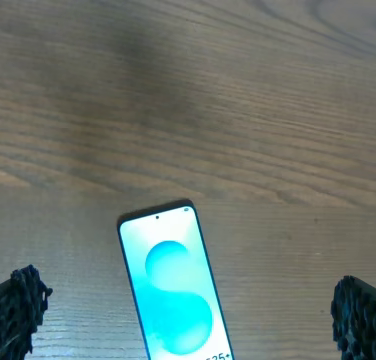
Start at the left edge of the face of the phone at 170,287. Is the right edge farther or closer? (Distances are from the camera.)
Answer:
farther
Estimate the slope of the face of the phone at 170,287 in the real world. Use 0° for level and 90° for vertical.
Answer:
2°
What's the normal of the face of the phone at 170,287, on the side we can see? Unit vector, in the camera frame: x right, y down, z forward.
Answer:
[0.23, -0.15, -0.96]
